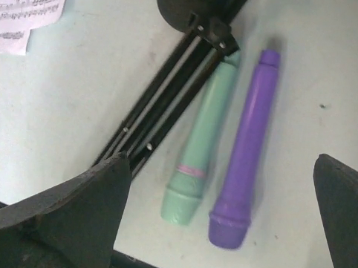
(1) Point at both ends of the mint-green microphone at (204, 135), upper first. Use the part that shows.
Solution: (233, 49) and (174, 223)
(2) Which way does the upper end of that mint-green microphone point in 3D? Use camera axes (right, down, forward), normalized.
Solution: x=0.33, y=-0.94, z=0.03
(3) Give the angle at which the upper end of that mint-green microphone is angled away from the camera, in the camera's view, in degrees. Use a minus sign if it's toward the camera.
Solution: 3
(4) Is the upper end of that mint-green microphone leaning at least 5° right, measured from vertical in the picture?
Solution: yes
